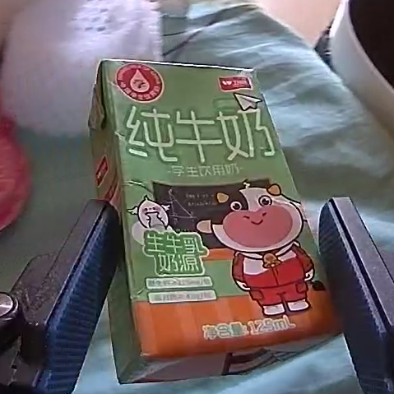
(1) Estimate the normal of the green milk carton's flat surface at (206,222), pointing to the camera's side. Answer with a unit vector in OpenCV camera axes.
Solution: (0.20, -0.50, -0.84)
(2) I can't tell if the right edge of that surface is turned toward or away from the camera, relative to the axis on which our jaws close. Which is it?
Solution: away
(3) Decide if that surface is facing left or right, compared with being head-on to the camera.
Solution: right
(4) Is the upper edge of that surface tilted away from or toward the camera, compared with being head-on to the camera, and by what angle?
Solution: away by 28 degrees
